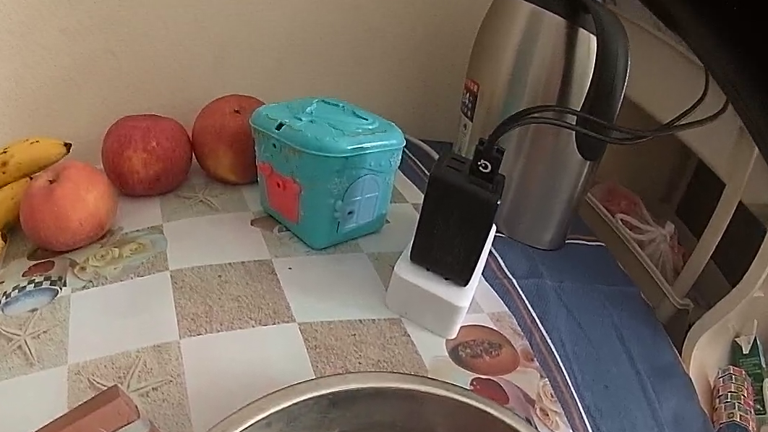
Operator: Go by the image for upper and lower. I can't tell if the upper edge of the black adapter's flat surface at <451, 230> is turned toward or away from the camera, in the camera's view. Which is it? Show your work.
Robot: Normal (right, down, forward): [-0.30, 0.47, -0.83]
Result: toward
